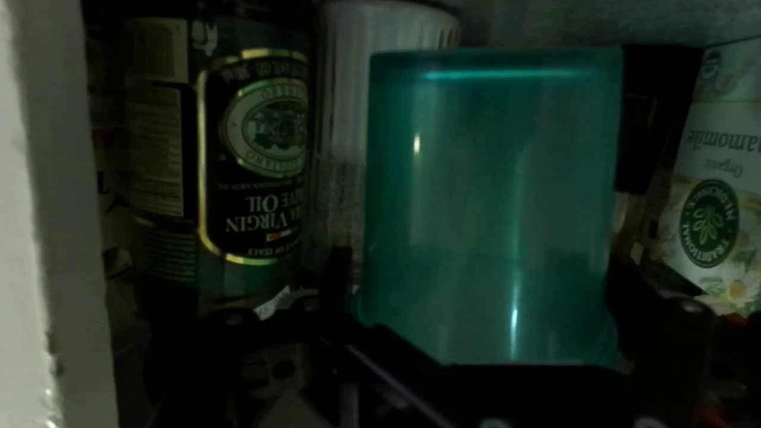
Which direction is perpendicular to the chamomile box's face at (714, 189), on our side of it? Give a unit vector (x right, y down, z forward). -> (-0.99, -0.11, 0.05)
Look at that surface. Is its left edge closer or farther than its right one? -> farther
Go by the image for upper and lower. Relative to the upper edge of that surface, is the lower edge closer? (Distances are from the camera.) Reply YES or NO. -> YES
